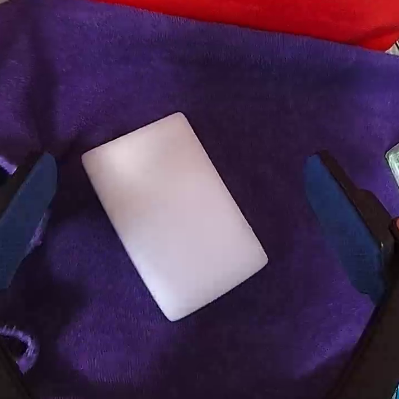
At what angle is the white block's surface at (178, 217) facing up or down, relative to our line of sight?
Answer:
3 deg up
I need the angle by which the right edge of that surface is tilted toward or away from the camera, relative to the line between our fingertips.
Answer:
11 deg away
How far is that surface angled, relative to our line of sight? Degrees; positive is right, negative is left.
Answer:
11
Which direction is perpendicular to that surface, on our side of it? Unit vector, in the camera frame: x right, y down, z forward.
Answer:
(0.26, -0.11, -0.96)
